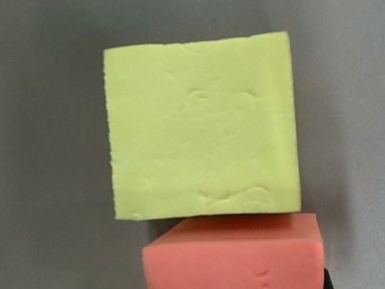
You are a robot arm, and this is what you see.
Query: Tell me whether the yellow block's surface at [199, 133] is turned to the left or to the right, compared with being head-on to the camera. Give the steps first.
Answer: Normal (right, down, forward): x=-0.25, y=-0.01, z=-0.97
Result: To the left.
